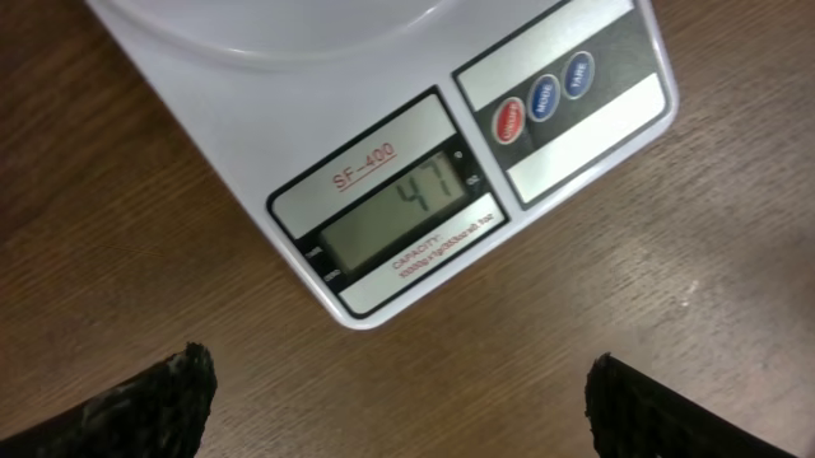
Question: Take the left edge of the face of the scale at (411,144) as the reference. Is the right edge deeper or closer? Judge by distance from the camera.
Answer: Deeper

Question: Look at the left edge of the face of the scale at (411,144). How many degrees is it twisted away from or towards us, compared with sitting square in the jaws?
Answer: 11° towards

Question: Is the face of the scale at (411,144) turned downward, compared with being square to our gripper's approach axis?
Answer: Nope

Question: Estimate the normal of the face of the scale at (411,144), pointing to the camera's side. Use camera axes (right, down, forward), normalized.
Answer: x=0.19, y=0.26, z=-0.95

